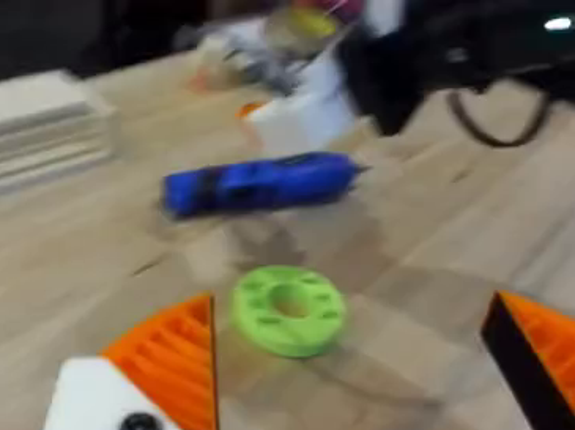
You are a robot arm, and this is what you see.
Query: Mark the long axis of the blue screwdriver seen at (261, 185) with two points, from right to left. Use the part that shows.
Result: (363, 174) and (162, 195)
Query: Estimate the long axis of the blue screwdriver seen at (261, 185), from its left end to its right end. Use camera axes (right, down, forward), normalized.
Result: (0.90, -0.10, 0.42)
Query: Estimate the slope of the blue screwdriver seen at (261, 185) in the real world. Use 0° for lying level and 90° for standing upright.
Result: 1 degree.
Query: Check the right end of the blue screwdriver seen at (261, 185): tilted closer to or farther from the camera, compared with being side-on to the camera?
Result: Farther.
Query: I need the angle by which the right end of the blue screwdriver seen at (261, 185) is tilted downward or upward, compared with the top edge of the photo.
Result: 6 degrees up.
